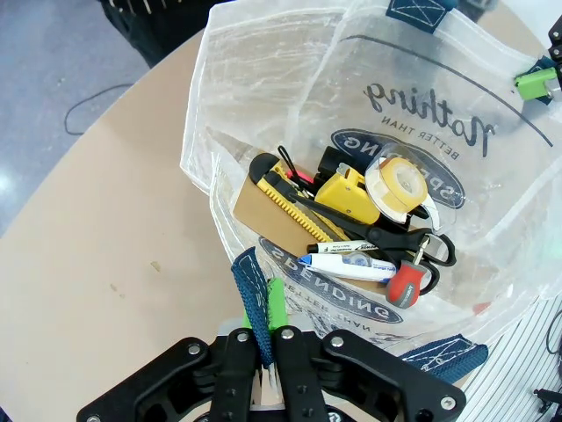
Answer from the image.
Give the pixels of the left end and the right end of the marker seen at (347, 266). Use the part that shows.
(298, 260) and (396, 271)
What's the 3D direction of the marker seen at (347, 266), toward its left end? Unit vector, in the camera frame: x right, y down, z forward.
[-0.96, -0.15, -0.24]
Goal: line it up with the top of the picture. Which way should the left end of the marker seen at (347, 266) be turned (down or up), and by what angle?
turn it 6 deg down
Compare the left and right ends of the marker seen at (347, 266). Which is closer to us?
left
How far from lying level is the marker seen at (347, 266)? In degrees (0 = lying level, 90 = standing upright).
8 deg
